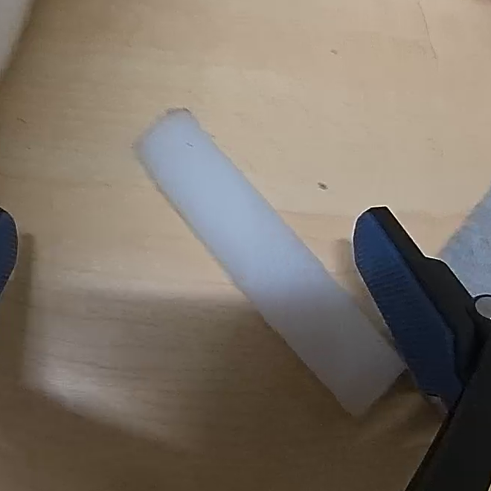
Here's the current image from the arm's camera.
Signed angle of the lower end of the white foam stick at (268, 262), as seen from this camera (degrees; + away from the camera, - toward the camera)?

0

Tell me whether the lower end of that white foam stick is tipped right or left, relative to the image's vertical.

Right

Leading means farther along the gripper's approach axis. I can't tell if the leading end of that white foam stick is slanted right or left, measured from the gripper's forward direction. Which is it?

Left

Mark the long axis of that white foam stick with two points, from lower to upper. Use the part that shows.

(384, 396) and (155, 122)

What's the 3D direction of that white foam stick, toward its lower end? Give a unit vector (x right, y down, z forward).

[0.63, 0.78, -0.07]

